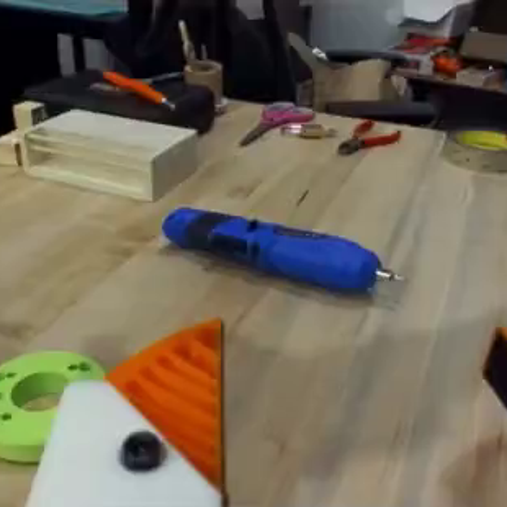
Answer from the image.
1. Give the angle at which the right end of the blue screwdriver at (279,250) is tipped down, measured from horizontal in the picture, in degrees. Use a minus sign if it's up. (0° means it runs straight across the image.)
15
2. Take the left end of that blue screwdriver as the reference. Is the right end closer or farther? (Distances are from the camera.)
closer
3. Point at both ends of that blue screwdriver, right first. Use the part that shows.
(398,281) and (164,219)
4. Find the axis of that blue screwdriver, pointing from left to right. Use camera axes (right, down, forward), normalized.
(0.89, 0.25, -0.38)
